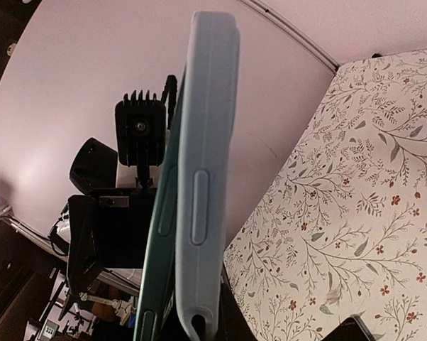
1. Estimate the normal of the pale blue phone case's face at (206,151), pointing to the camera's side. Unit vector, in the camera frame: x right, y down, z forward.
(0.07, 0.04, -1.00)
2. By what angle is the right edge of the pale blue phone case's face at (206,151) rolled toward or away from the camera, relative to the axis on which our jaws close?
Away by 2 degrees
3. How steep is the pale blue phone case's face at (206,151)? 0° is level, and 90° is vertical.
80 degrees
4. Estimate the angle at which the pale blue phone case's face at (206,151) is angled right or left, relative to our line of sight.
Right by 2 degrees
